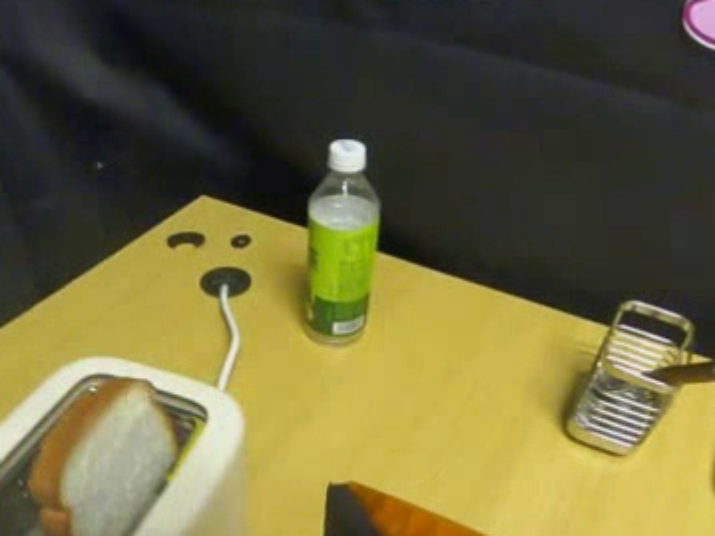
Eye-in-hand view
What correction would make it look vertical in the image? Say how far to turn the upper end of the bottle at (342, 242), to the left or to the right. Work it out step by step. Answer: Ends: upper (345, 140); lower (335, 343)
Result: turn it 3 degrees to the left
